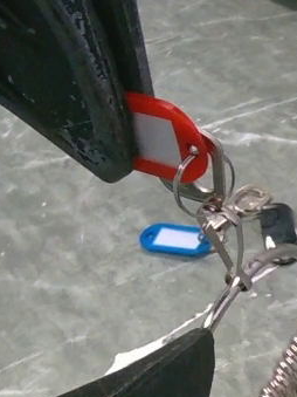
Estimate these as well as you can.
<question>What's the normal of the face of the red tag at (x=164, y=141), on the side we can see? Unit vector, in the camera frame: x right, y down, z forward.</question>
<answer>(-0.53, 0.59, -0.61)</answer>
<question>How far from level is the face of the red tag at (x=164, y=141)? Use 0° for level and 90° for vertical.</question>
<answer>79°</answer>
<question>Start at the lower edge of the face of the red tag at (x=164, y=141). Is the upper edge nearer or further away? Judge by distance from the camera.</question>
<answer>Nearer</answer>
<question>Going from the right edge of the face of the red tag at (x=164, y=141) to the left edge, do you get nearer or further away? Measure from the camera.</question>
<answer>Further away</answer>
